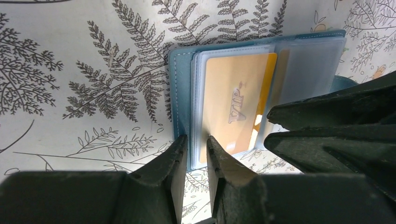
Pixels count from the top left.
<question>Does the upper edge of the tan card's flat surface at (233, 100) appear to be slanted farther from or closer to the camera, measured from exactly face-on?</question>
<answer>Closer to the camera</answer>
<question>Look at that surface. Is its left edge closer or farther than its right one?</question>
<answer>Closer</answer>
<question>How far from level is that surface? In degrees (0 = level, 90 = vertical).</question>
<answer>1°</answer>
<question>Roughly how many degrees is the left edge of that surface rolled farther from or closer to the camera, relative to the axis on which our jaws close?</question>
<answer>Closer to the camera by 24°</answer>
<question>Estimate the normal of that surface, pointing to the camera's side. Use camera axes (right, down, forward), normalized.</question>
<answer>x=0.40, y=0.47, z=-0.79</answer>
